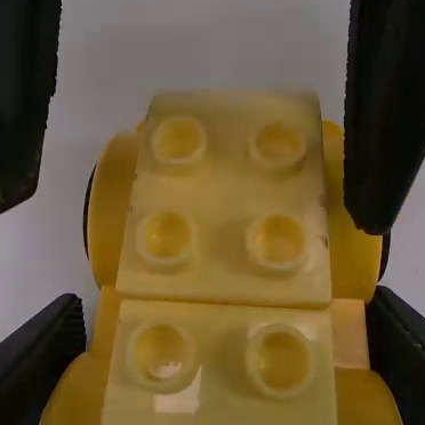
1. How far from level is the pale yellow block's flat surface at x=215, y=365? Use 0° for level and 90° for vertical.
5°
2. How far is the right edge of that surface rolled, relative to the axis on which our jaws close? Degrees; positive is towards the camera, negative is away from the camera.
1
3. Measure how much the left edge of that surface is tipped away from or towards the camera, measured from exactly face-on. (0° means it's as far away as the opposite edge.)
2° away
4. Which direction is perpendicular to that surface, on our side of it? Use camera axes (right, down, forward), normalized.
(-0.04, -0.31, -0.95)
